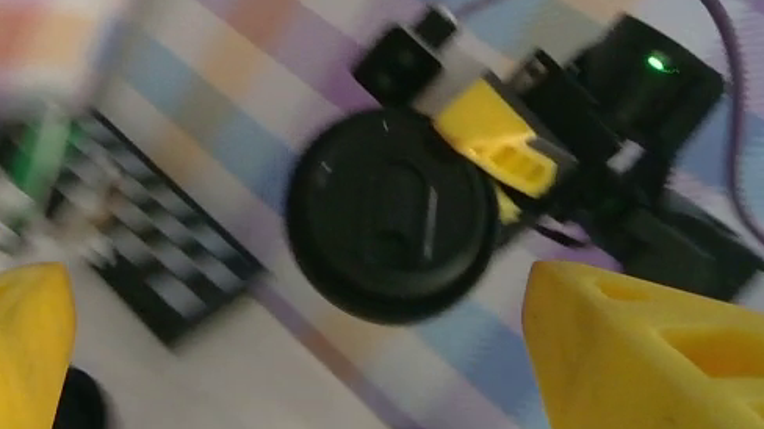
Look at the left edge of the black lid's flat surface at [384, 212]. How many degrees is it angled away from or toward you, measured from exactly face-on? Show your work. Normal (right, down, forward): [0.07, -0.22, -0.97]
Result: 4 deg toward.
